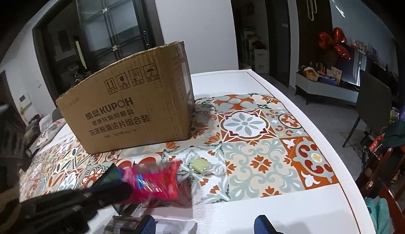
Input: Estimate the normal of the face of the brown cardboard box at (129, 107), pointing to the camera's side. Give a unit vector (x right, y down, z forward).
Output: x=-0.04, y=0.52, z=-0.85
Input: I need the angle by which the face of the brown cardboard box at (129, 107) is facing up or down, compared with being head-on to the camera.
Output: down by 31 degrees
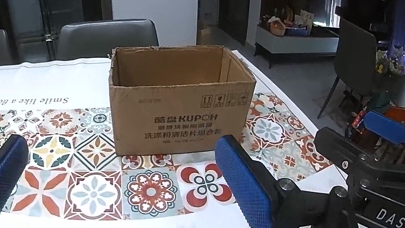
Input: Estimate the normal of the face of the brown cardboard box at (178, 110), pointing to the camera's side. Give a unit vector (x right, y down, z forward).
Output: x=0.25, y=0.64, z=-0.73
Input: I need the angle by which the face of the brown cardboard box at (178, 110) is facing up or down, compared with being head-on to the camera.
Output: down by 39 degrees
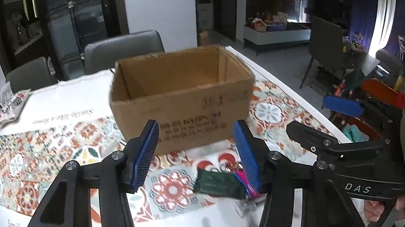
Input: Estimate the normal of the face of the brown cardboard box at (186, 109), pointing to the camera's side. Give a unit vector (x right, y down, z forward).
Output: x=0.30, y=0.68, z=-0.67
